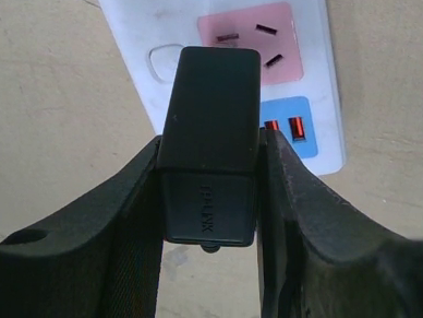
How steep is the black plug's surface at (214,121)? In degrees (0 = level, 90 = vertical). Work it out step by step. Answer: Normal (right, down, forward): [-0.02, -0.63, -0.77]
Up: [-0.09, 0.72, -0.69]
Result: 85°.
